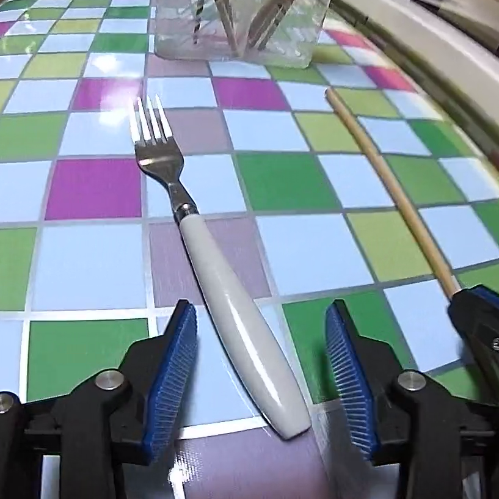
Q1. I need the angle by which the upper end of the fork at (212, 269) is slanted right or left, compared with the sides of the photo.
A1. Left by 26 degrees

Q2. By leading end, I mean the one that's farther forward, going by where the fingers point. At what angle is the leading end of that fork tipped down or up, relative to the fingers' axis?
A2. Up by 31 degrees

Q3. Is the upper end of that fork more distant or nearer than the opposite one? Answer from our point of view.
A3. More distant

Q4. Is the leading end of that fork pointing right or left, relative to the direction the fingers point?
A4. Left

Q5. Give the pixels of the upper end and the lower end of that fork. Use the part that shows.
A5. (137, 99) and (298, 434)

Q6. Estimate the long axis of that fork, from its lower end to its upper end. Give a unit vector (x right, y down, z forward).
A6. x=-0.41, y=-0.71, z=0.57

